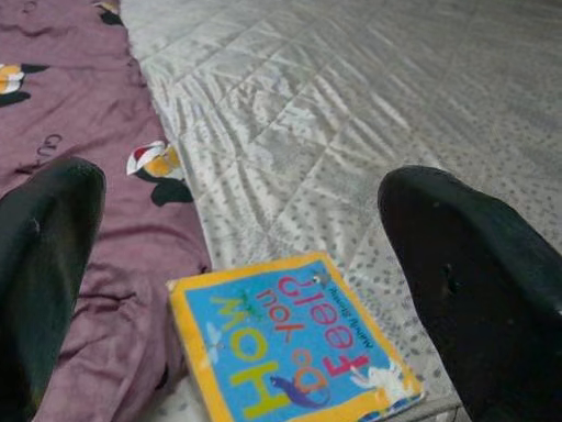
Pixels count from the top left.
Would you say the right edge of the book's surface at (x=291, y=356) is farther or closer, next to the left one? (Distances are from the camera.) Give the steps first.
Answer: Normal (right, down, forward): [0.27, -0.72, -0.64]
Result: farther
